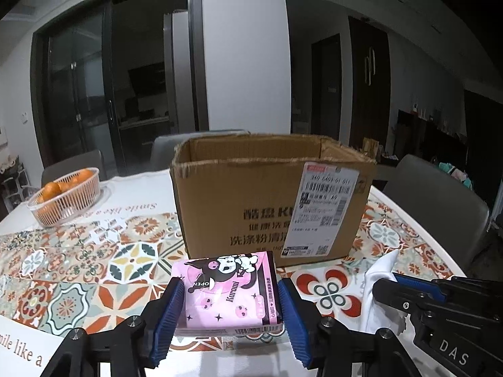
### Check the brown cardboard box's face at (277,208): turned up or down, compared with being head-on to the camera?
down

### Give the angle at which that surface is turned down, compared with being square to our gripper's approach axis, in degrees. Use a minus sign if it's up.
21

